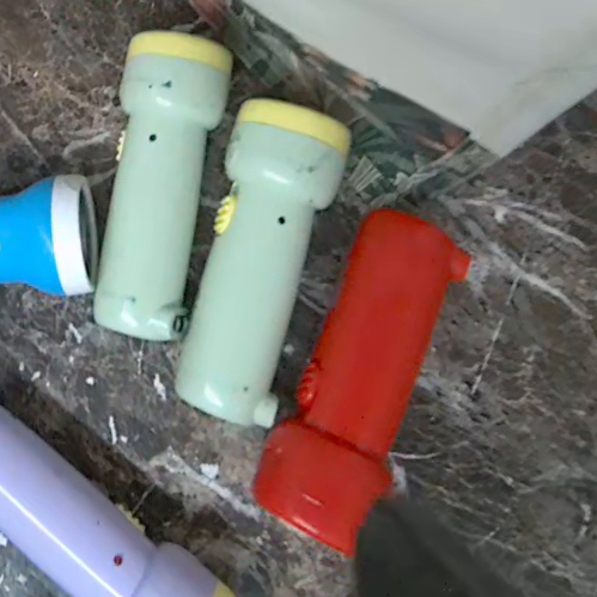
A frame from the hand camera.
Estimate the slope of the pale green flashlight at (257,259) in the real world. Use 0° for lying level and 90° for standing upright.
4°
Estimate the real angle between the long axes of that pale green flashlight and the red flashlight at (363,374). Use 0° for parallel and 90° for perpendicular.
11°
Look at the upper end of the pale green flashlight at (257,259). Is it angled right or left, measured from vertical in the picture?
right
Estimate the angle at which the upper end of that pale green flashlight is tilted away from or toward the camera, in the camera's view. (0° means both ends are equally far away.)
away by 1°
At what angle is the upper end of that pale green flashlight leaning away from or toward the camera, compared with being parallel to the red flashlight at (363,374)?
toward by 10°
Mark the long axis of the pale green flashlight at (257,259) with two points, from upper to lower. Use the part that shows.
(301,107) and (213,415)
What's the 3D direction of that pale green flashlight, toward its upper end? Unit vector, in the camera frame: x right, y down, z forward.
(0.31, -0.95, 0.00)
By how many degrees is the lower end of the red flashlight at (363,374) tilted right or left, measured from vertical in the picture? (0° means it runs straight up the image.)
left by 19°
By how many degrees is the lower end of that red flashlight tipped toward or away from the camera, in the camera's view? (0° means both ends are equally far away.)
toward by 8°
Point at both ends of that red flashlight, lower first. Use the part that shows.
(306,535) and (418,219)
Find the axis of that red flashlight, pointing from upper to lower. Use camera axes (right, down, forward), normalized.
(-0.38, 0.91, -0.18)
